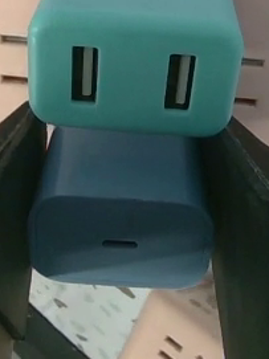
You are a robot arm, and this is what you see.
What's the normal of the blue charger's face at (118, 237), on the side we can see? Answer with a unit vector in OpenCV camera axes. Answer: [0.01, 0.64, -0.77]
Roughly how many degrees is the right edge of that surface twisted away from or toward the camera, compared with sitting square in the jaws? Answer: 0°
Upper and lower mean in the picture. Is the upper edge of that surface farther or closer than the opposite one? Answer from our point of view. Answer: closer
